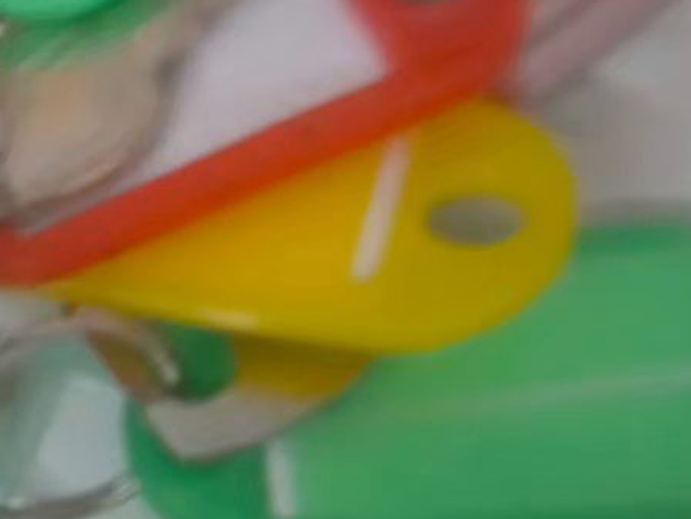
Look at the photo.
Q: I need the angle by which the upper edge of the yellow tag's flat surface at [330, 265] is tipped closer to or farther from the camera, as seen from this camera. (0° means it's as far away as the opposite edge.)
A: 4° farther
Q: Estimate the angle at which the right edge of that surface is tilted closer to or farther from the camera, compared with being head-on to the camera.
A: 4° farther
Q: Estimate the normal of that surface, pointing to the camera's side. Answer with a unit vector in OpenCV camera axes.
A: [0.08, -0.08, -0.99]
